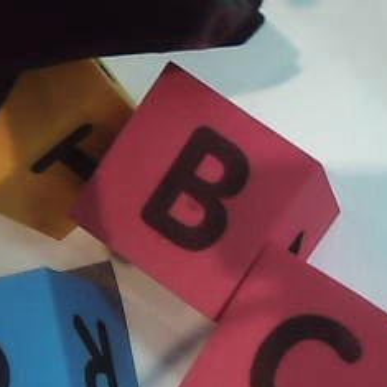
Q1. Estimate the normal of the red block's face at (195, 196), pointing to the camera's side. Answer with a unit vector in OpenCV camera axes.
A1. (-0.28, -0.26, -0.93)

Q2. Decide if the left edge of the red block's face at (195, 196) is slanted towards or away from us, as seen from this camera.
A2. away

